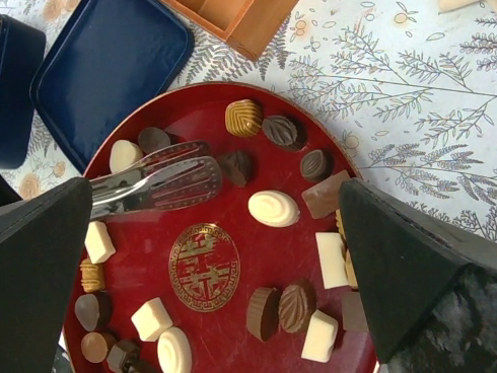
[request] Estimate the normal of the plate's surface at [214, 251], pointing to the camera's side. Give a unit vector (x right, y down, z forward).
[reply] [-0.49, -0.11, -0.87]
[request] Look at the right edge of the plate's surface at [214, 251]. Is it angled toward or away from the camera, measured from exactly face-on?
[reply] Toward
